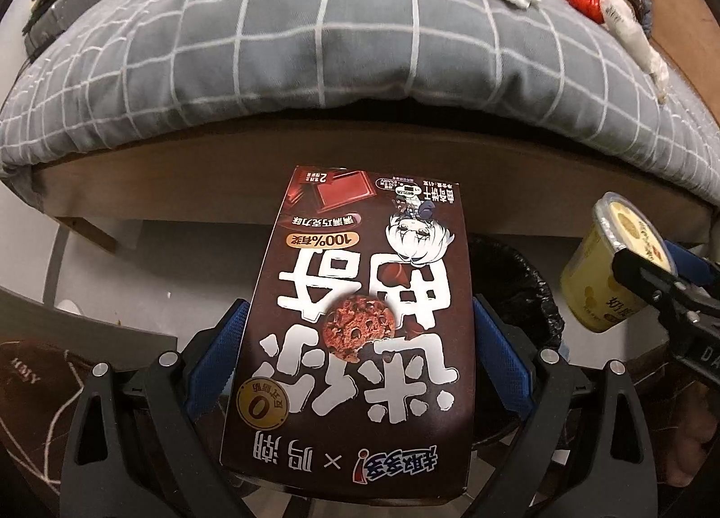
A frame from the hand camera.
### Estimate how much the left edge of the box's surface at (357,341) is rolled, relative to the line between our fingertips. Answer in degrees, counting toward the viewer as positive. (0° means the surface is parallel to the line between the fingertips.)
1

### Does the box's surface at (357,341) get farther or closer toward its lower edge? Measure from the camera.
closer

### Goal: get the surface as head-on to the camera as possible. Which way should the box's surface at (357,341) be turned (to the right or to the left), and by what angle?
turn it to the left by 2 deg

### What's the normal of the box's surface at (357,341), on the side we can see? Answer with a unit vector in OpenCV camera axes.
x=0.03, y=-0.50, z=-0.87

